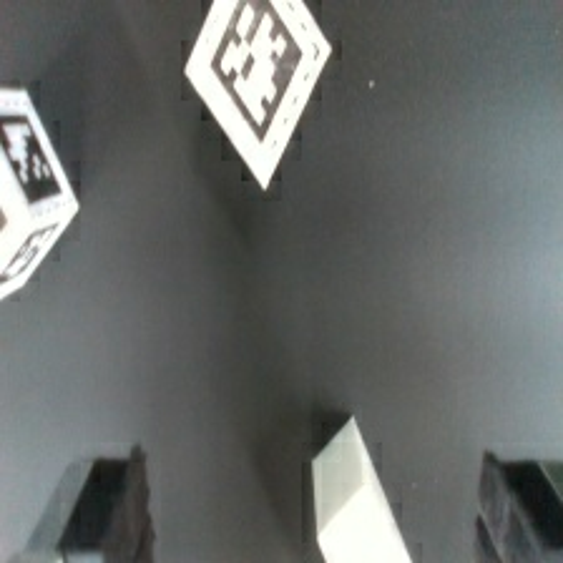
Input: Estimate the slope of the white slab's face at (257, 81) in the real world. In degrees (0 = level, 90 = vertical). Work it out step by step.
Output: Normal (right, down, forward): (-0.02, 0.20, -0.98)
Up: (-0.02, 0.22, -0.97)
Result: 1°
